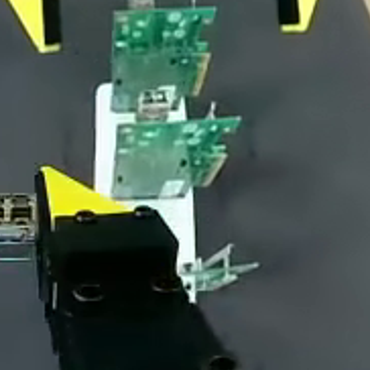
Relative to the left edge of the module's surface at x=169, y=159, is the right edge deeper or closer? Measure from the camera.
deeper
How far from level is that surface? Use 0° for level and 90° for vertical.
89°
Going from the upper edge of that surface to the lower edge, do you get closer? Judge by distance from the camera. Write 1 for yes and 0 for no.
0
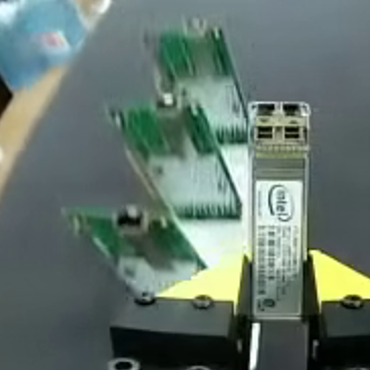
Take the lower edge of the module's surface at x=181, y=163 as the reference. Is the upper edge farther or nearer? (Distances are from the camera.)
nearer
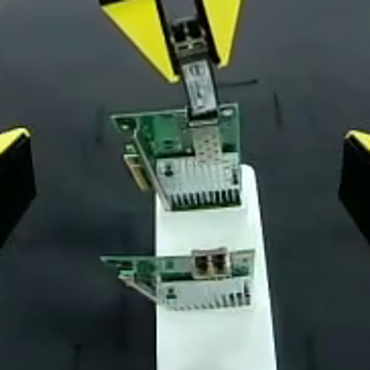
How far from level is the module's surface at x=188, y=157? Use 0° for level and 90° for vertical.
83°
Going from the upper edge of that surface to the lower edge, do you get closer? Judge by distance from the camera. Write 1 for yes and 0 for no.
0
